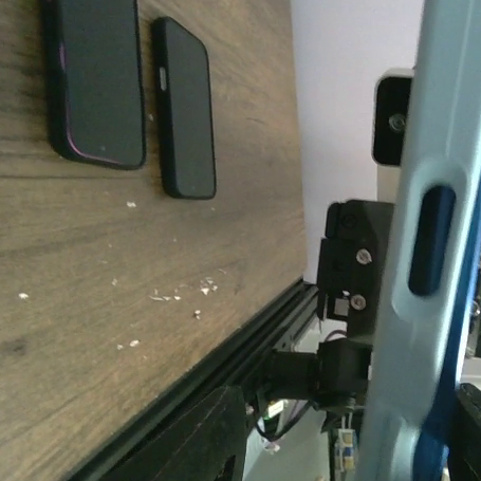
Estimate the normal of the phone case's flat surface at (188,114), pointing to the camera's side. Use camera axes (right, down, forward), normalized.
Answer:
[0.91, -0.03, -0.41]
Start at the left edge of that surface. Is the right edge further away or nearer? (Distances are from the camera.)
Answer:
Further away
